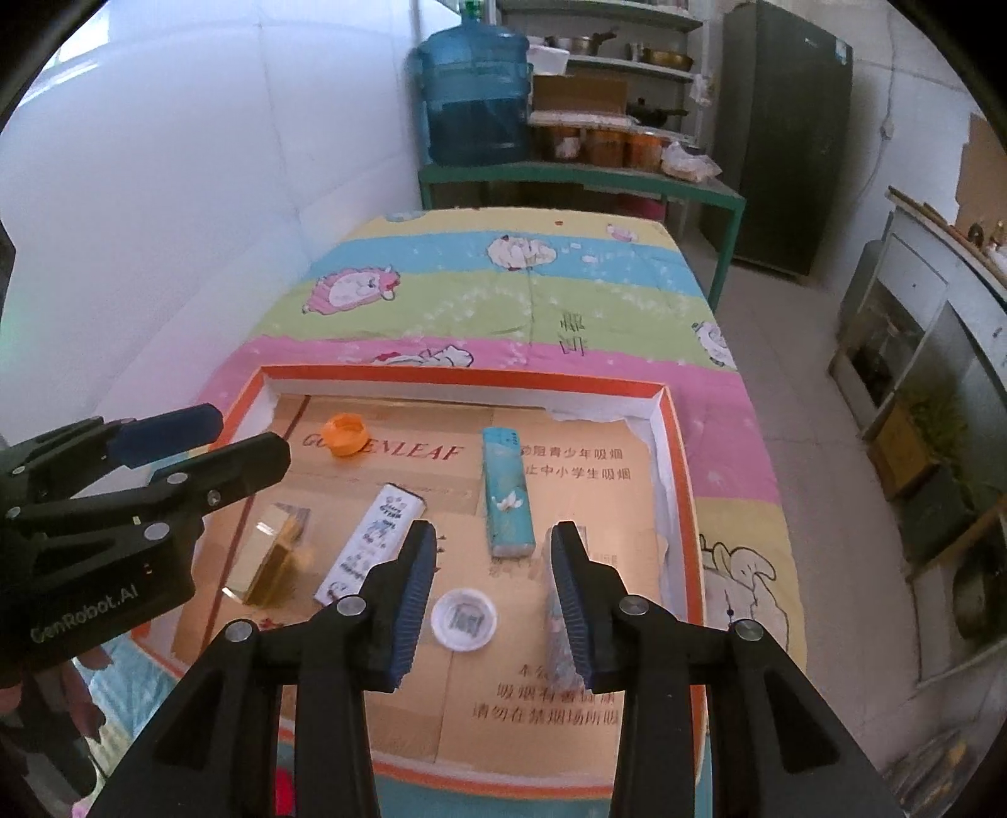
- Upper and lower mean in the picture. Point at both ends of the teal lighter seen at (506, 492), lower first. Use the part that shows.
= (513, 559) and (498, 426)
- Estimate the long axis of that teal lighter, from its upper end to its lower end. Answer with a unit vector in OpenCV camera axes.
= (0.09, 0.70, -0.71)
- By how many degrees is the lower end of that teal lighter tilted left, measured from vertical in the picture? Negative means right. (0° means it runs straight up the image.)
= -6
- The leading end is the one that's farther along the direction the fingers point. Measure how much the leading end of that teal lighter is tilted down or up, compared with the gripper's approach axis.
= 33 degrees up
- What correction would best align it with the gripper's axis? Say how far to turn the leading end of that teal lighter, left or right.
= Turn it 5 degrees right
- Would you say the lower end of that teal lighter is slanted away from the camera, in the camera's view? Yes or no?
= No
